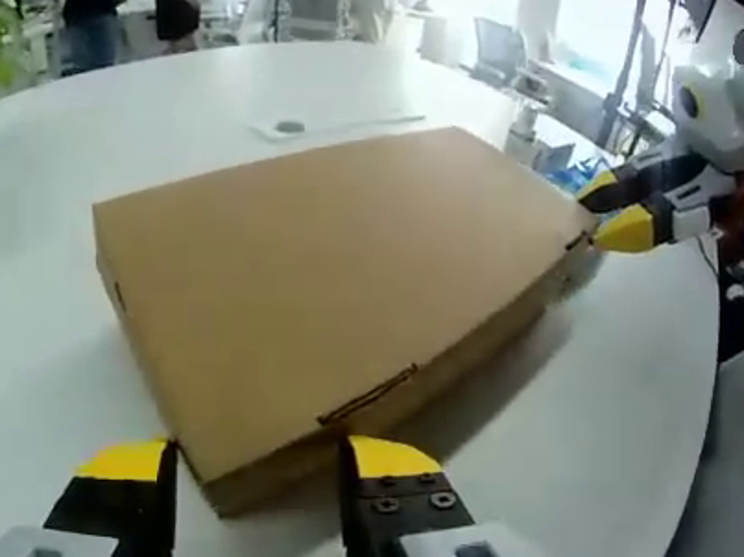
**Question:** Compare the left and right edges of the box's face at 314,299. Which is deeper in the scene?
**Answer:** Right.

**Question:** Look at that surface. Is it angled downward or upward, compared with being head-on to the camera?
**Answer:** Up.

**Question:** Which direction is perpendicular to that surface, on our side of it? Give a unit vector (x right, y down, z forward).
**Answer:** [0.22, -0.70, -0.68]

